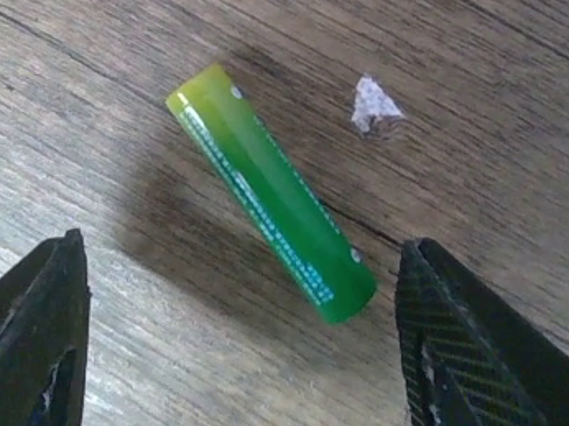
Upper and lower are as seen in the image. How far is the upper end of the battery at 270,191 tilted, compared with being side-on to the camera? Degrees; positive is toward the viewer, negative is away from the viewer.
7
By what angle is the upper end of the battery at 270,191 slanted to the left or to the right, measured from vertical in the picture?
36 degrees left
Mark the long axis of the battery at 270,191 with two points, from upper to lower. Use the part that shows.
189,78 and 358,312
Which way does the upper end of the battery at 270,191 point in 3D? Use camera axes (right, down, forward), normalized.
x=-0.59, y=-0.80, z=-0.15
